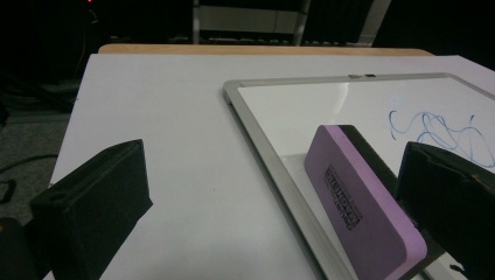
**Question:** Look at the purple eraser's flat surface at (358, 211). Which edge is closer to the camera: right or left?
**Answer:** right

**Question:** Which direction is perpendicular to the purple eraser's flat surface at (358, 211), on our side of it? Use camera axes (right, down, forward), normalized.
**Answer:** [-0.97, 0.02, -0.25]

